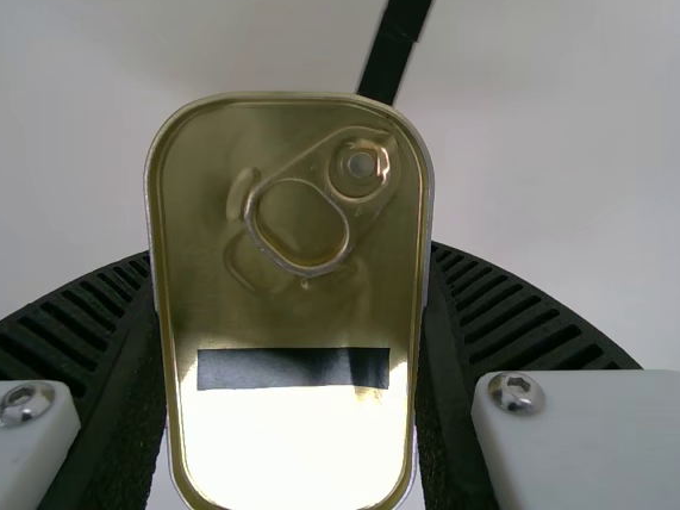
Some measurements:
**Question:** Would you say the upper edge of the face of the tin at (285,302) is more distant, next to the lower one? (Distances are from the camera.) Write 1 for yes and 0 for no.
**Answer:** 0

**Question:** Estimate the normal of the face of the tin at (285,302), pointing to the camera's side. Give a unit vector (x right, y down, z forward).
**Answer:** x=0.05, y=0.21, z=-0.98

